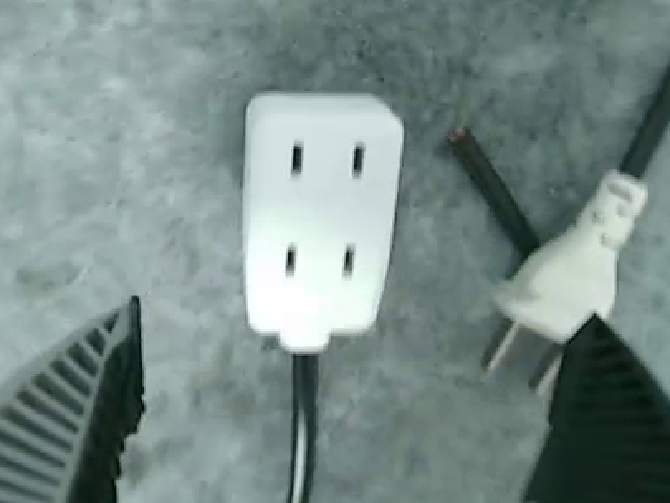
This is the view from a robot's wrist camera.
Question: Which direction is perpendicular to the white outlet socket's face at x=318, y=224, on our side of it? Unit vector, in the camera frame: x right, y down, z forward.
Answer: (0.13, 0.40, -0.91)

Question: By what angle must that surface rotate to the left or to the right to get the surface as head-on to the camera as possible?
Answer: turn it left by 7°

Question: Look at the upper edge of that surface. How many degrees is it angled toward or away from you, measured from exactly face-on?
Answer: toward by 22°

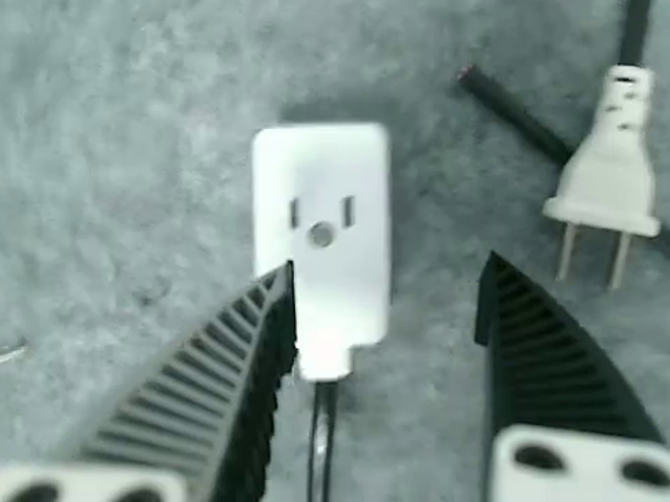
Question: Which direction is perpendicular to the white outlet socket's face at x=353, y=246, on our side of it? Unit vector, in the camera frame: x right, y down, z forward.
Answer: (-0.02, 0.32, -0.95)

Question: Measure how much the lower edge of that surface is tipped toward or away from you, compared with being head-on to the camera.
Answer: away by 19°

